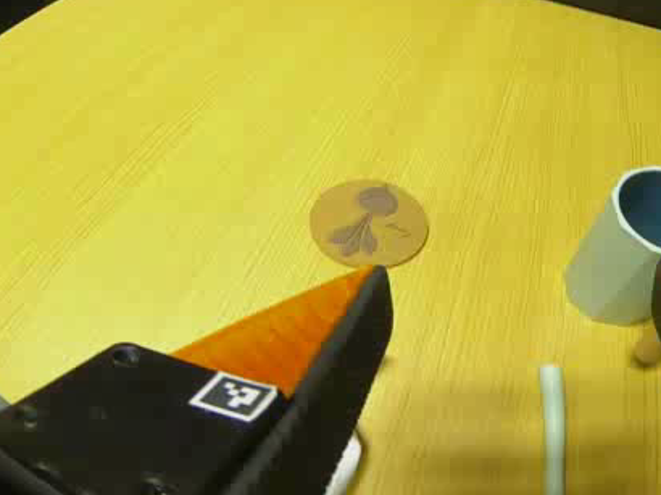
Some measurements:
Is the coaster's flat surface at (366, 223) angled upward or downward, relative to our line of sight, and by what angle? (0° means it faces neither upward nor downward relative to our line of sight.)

Up by 33 degrees.

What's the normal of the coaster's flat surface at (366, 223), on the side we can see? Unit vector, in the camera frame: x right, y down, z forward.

x=-0.04, y=-0.49, z=-0.87

